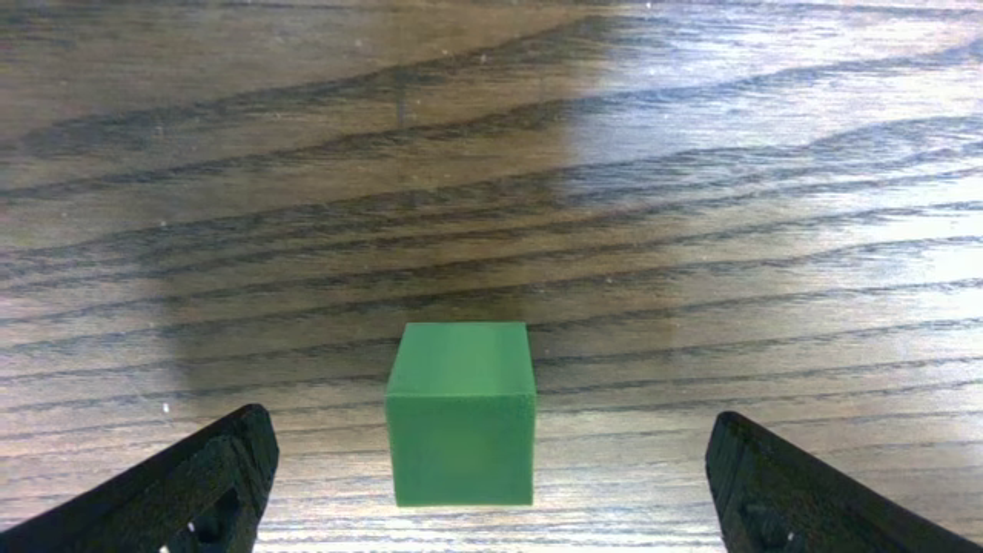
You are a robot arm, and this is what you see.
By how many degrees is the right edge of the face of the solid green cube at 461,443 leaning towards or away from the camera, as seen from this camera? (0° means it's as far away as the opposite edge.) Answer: 4 degrees towards the camera
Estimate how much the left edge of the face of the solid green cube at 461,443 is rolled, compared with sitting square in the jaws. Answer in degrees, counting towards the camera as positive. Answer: 4
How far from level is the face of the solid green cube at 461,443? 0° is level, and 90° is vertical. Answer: 3 degrees
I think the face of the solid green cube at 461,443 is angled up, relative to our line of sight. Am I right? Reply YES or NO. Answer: NO
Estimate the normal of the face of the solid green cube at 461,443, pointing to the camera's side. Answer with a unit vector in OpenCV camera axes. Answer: x=-0.01, y=0.34, z=-0.94
